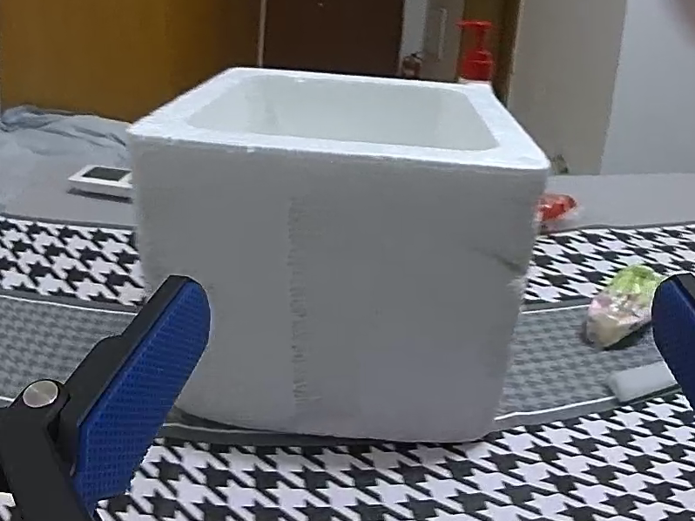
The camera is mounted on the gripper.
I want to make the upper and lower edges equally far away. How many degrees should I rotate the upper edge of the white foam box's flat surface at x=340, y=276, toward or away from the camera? Turn it away from the camera by 32 degrees
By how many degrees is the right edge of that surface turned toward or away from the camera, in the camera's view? Toward by 5 degrees
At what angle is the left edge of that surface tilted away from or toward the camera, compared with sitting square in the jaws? Toward by 4 degrees
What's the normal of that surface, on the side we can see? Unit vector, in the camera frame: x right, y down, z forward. (-0.06, 0.50, -0.87)
